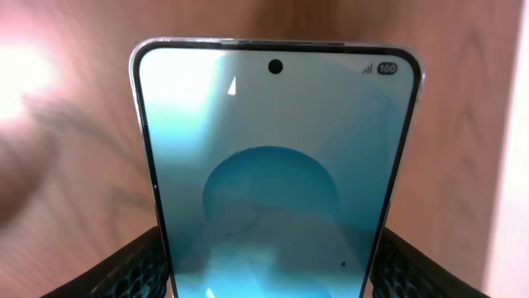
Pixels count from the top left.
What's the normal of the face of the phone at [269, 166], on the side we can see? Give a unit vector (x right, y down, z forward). [-0.03, 0.37, -0.93]
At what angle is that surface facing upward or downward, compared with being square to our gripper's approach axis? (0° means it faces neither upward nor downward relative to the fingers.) Up by 4°
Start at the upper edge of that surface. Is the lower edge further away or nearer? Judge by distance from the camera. Further away
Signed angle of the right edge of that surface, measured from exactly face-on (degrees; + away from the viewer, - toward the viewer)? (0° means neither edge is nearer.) -1
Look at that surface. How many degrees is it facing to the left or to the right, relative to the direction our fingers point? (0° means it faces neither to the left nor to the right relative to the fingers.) Left by 1°
